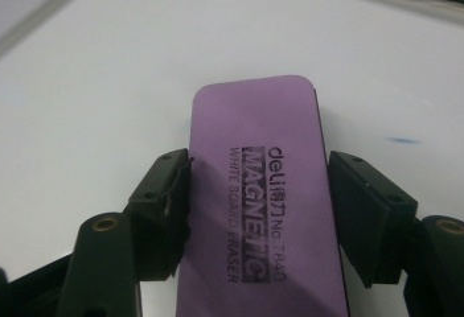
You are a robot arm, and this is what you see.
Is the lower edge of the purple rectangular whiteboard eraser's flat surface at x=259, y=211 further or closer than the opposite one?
closer
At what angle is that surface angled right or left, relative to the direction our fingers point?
13° left
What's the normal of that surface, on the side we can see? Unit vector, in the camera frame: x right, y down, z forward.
x=-0.16, y=-0.40, z=-0.90
